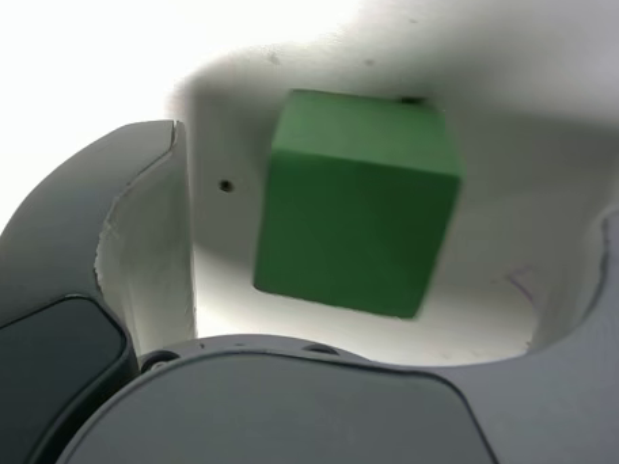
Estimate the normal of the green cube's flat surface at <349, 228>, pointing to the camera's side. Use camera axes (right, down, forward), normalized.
x=-0.07, y=0.50, z=-0.86
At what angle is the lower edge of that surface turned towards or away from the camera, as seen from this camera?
Away by 30 degrees
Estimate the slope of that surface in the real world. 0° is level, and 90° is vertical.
3 degrees
